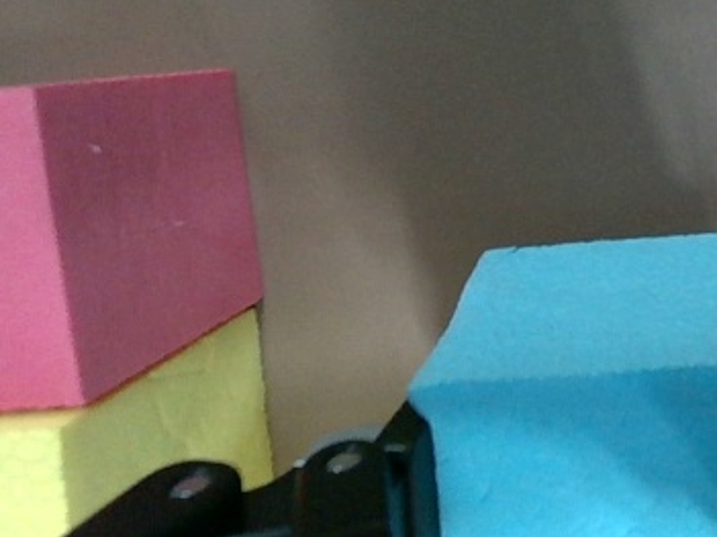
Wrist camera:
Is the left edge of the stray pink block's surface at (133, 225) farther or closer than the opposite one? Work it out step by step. Normal (right, down, forward): (0.90, -0.06, -0.42)
Result: closer
